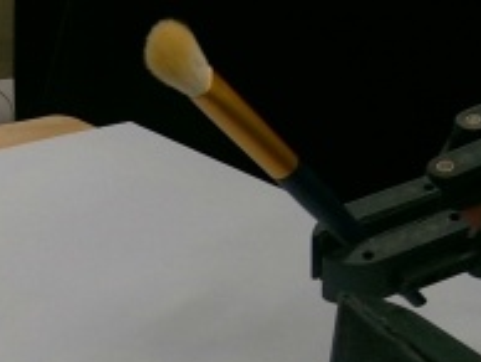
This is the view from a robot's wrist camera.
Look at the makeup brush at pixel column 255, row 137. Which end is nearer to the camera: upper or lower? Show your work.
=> Ends: lower column 358, row 242; upper column 150, row 31
Axis, upper to lower (right, down, forward): x=0.51, y=0.45, z=0.73
Result: the upper end
